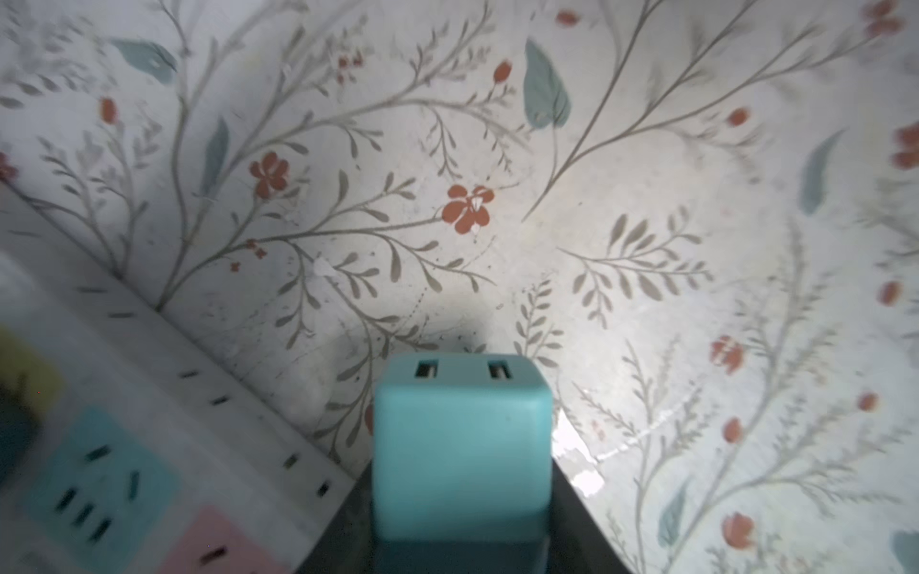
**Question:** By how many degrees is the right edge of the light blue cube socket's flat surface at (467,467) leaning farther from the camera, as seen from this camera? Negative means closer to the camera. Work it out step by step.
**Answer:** Normal (right, down, forward): [0.02, 0.05, -1.00]
Result: 3

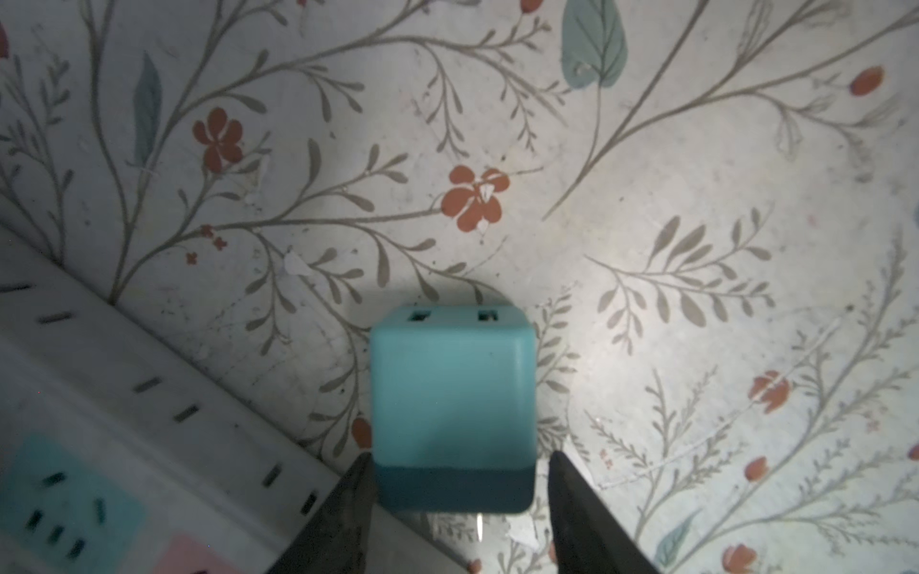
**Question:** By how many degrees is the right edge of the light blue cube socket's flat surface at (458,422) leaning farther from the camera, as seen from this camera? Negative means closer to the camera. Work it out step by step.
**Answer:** Normal (right, down, forward): [-0.06, 0.13, -0.99]
Result: -4

